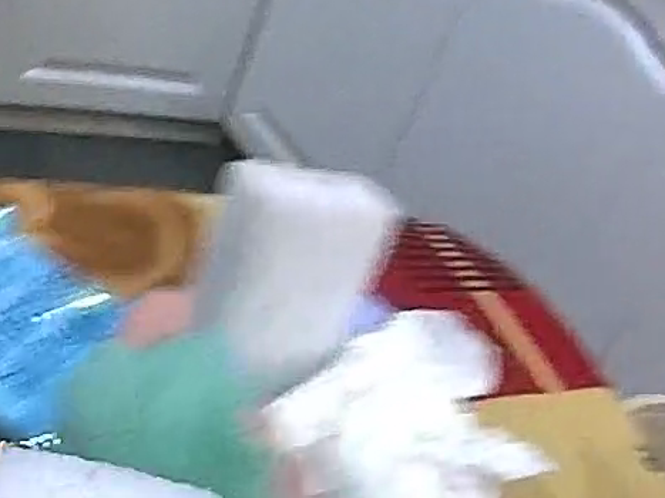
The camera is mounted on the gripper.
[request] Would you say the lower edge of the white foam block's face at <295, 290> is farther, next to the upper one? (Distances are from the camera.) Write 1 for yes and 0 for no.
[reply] 1
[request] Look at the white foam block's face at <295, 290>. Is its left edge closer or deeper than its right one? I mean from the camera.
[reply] closer
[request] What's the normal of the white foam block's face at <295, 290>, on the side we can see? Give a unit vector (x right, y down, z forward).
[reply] [0.47, 0.50, -0.73]
